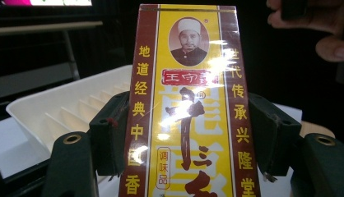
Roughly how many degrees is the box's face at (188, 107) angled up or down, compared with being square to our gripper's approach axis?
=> up by 37°
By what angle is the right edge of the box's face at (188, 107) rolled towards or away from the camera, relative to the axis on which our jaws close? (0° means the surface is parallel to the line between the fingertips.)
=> away by 1°
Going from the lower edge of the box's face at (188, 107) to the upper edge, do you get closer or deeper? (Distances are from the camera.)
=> deeper
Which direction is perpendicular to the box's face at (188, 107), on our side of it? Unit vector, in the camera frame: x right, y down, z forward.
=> x=0.03, y=-0.34, z=-0.94
